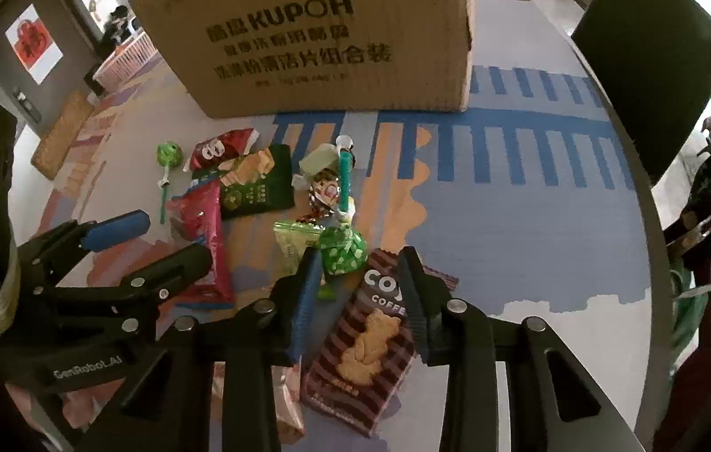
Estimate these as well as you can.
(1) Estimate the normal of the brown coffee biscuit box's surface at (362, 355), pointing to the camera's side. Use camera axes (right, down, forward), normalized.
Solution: [-0.17, -0.40, -0.90]
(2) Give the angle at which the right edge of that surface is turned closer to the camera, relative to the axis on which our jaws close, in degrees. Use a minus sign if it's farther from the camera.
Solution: 10
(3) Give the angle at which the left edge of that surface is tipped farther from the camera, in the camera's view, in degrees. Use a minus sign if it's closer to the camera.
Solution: 9
